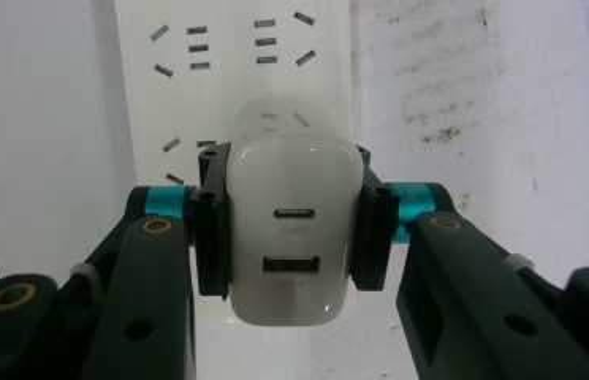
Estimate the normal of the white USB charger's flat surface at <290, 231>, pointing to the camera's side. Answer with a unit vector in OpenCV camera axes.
[0.10, 0.32, -0.94]
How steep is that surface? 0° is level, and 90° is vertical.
9 degrees
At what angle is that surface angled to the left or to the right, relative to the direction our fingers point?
to the left by 1 degree
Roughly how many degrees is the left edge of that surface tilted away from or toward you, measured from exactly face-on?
toward me by 6 degrees
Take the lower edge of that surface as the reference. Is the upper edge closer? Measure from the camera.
yes
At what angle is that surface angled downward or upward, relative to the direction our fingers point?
downward by 1 degree
